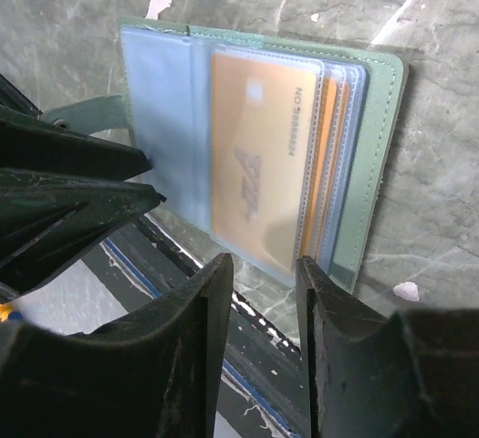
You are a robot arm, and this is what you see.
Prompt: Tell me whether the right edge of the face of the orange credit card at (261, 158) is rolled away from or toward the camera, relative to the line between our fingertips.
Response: Toward the camera.

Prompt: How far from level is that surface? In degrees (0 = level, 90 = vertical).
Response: 2°.

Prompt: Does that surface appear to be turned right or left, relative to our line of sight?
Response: Left.

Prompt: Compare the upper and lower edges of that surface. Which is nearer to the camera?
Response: The upper edge.

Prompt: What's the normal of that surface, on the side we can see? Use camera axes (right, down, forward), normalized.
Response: [-0.70, 0.33, -0.64]

